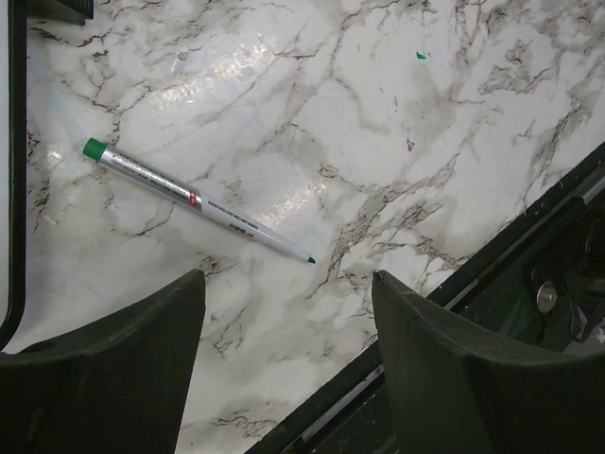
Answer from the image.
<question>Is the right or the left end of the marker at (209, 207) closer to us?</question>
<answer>left</answer>
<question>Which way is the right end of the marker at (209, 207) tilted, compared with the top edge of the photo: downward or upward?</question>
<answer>down</answer>
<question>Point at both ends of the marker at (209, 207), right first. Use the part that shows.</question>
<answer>(315, 261) and (85, 144)</answer>
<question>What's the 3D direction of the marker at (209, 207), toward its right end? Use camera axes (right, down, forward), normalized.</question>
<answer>(0.77, 0.43, 0.48)</answer>
